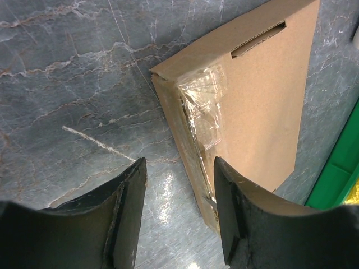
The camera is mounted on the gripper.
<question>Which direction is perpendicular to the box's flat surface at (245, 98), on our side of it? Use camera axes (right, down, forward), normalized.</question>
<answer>x=0.57, y=0.43, z=-0.70</answer>
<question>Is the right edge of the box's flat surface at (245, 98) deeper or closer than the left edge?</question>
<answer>Deeper</answer>
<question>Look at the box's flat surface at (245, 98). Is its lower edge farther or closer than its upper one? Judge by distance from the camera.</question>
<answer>Farther</answer>
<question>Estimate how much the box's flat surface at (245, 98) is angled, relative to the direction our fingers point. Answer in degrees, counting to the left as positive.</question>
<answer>-36</answer>
